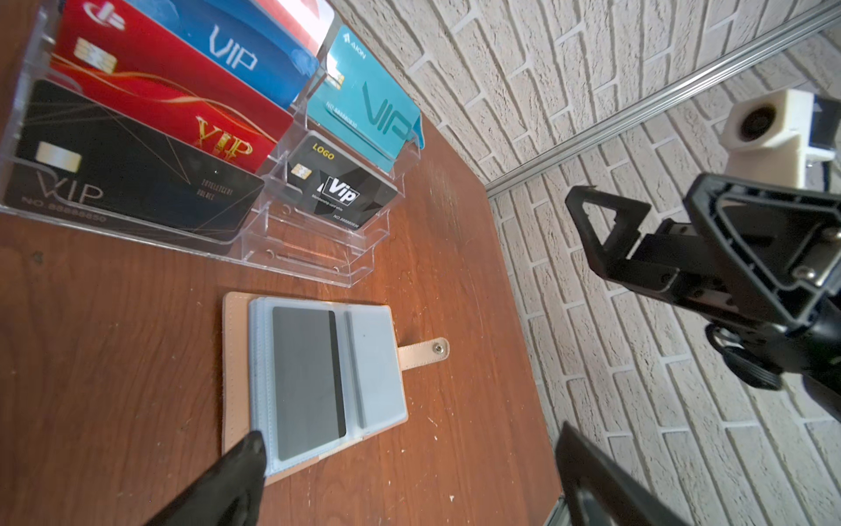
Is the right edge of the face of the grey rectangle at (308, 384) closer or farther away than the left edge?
farther away

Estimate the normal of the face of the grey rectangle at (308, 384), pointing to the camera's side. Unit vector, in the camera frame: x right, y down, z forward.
[0.84, -0.31, -0.45]

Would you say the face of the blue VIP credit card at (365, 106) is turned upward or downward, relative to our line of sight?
down

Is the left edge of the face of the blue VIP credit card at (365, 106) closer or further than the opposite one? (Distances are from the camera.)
closer

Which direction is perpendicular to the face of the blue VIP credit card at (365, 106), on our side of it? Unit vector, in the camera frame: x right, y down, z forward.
[0.65, 0.49, -0.58]

